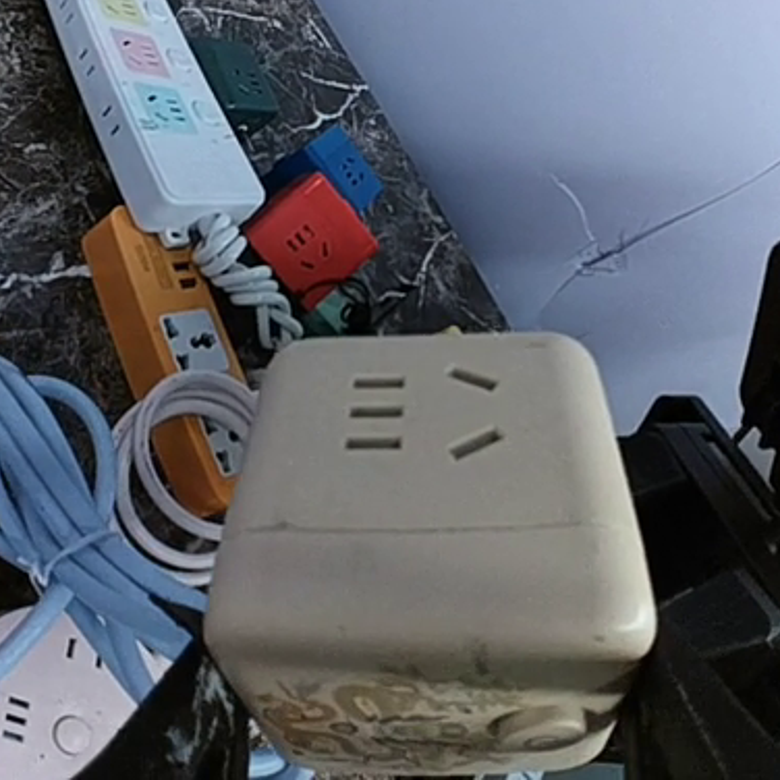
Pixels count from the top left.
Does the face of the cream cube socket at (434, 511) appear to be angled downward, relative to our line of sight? No
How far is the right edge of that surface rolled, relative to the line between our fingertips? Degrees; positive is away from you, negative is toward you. 1
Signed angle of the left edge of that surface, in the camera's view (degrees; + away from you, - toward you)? 0
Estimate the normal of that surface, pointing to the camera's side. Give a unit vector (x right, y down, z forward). x=-0.04, y=-0.76, z=-0.65
